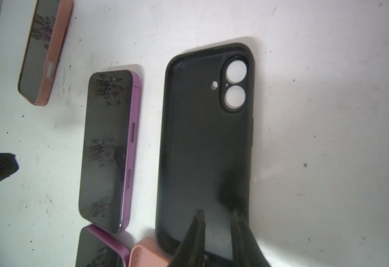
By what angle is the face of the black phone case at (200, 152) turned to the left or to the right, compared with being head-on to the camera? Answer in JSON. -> {"direction": "left", "degrees": 26}
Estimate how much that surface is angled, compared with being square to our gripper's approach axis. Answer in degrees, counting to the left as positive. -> 23
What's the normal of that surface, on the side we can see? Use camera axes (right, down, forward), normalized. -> [-0.47, -0.05, -0.88]
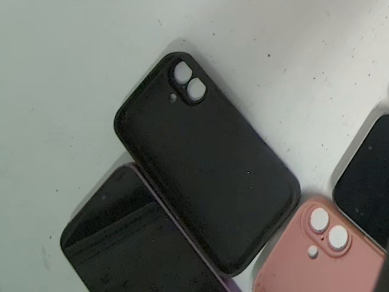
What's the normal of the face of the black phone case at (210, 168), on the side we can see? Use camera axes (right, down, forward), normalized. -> [-0.59, 0.08, -0.80]
